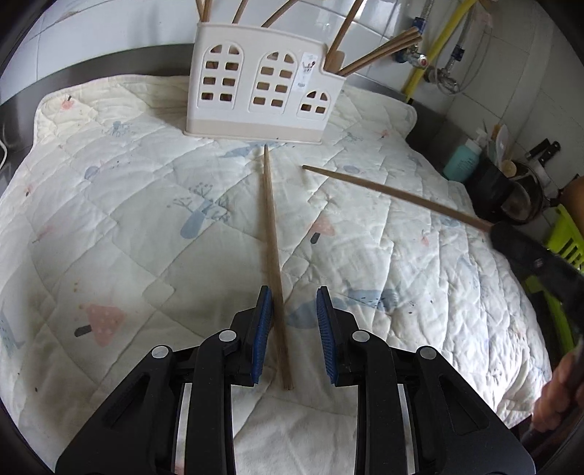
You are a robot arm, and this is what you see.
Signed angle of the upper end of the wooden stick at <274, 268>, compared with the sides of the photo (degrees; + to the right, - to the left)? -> -5
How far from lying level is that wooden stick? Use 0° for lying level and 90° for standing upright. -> 1 degree.
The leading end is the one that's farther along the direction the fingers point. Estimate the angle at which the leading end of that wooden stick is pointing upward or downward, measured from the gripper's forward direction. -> 36 degrees upward.
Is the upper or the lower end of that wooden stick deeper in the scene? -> The upper end.
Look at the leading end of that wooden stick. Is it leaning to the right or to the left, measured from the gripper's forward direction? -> To the left.
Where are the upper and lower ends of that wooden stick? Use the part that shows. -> <266, 145> and <287, 389>
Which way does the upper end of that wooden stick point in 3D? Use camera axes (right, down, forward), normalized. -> x=-0.12, y=-0.78, z=0.62
